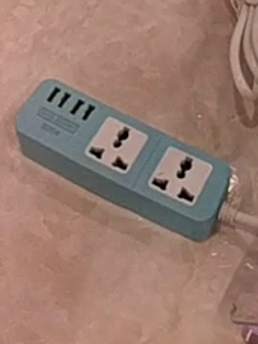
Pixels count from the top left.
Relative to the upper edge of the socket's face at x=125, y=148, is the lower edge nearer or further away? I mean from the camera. Nearer
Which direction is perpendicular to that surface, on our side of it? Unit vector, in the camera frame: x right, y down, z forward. (-0.05, -0.50, -0.87)
